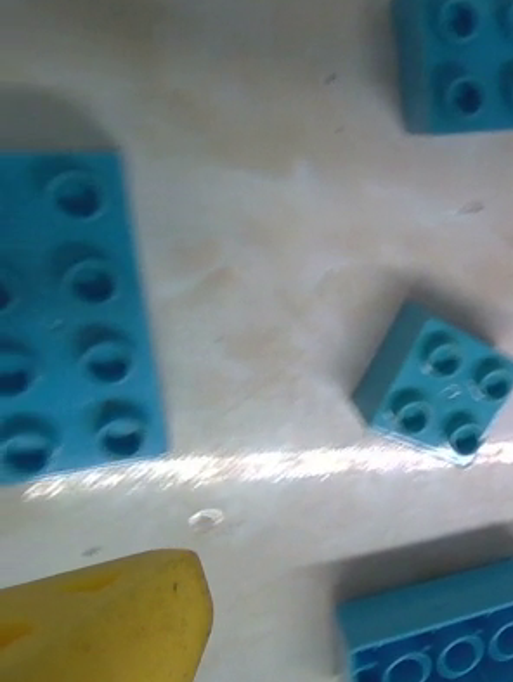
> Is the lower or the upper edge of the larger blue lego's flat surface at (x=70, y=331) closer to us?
Upper
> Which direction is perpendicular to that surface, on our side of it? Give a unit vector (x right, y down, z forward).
x=0.13, y=0.28, z=-0.95
